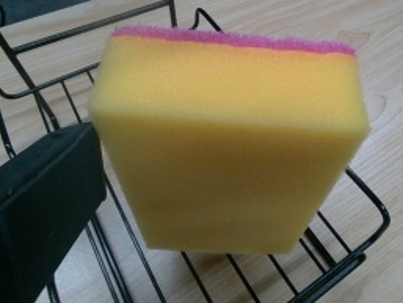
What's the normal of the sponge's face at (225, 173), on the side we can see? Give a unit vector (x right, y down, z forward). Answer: (-0.12, 0.83, -0.54)
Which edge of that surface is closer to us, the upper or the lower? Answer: upper
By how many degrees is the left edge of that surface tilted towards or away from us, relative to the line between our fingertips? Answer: away by 4 degrees
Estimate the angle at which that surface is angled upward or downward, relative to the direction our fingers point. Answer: down by 33 degrees
